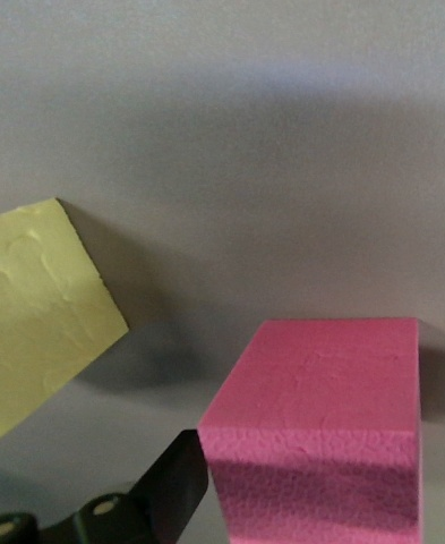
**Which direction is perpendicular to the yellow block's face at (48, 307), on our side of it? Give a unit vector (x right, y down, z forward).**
x=0.80, y=-0.22, z=-0.55

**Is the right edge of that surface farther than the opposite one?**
Yes.

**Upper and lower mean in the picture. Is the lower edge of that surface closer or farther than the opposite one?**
Closer.

